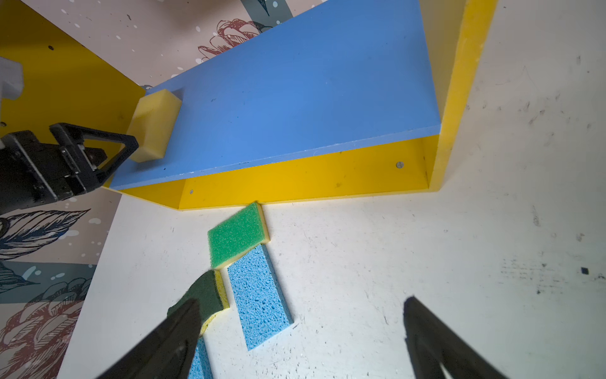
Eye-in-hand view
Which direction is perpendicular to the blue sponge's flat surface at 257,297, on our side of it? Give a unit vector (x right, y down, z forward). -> (-0.43, -0.34, -0.84)
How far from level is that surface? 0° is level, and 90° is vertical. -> 1 degree
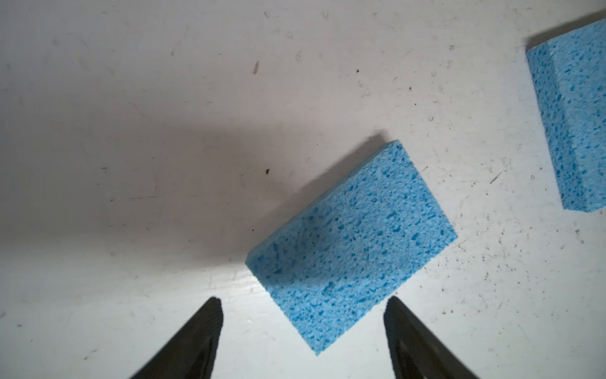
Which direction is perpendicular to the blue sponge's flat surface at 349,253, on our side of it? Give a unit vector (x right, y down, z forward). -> (0.13, 0.06, -0.99)
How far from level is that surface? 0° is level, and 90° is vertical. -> 2 degrees
